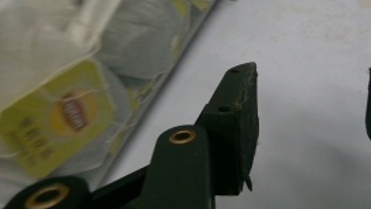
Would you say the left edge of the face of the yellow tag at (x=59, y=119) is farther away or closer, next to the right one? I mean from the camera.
Closer.
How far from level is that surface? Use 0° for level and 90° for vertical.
86°.
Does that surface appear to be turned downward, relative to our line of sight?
Yep.
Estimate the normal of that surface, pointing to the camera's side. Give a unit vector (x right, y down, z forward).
x=0.81, y=0.26, z=-0.53
